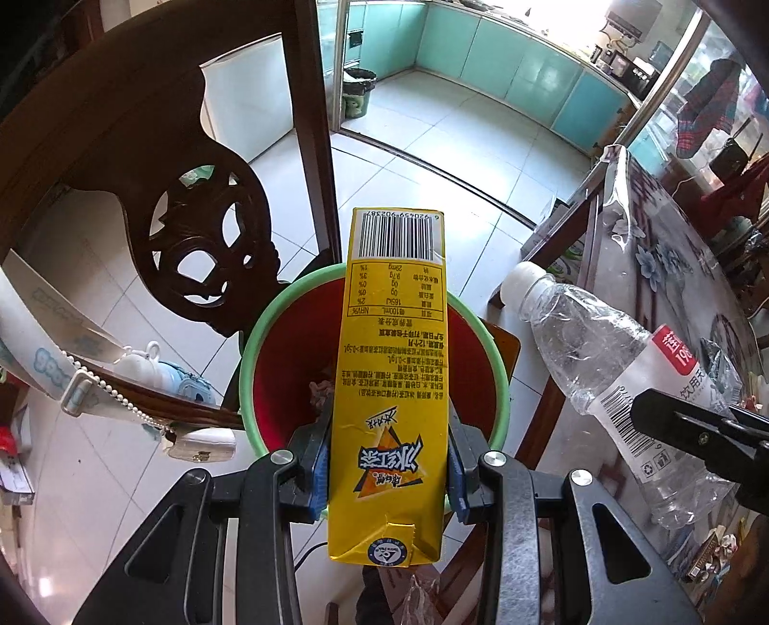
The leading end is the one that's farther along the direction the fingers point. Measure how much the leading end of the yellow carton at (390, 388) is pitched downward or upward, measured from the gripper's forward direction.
up by 58°
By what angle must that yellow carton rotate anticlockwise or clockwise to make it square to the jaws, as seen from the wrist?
turn it anticlockwise by 1°
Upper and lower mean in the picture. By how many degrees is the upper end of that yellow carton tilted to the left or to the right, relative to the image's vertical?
right by 1°
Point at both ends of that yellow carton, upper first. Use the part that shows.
(393, 208) and (385, 566)
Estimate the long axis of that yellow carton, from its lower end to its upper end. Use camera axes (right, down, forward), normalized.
[0.02, -0.94, 0.33]
